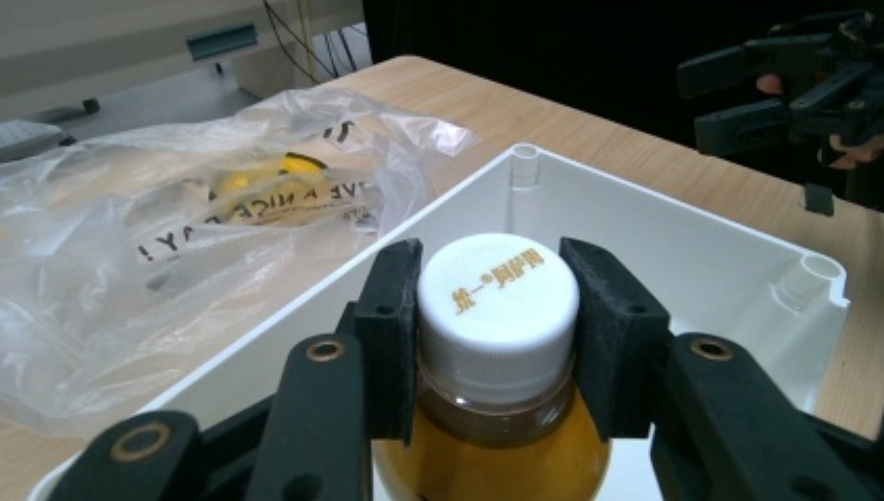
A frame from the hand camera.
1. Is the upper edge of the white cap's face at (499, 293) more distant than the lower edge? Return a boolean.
True
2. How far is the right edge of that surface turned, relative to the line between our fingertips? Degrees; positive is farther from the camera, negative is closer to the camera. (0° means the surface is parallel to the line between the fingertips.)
-1
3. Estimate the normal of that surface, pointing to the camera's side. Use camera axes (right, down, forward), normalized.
x=-0.01, y=-0.80, z=-0.59
